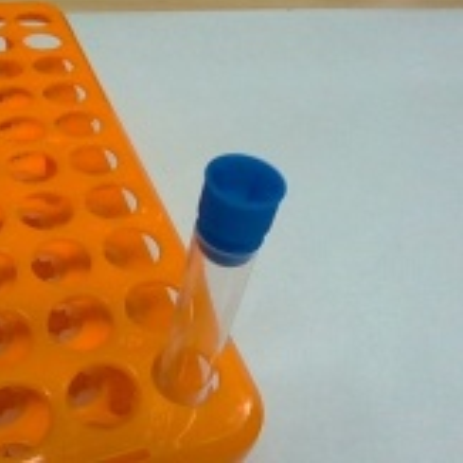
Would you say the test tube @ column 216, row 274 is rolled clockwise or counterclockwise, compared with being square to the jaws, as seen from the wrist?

CW.

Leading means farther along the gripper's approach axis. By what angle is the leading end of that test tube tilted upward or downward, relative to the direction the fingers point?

70 degrees down.

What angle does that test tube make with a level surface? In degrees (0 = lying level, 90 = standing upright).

87 degrees.

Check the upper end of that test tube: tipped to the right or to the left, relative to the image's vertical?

Right.

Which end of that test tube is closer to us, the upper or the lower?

Upper.

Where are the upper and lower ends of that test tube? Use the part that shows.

column 251, row 156 and column 177, row 401

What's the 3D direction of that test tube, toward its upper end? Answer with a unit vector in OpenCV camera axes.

[0.21, -0.67, -0.71]

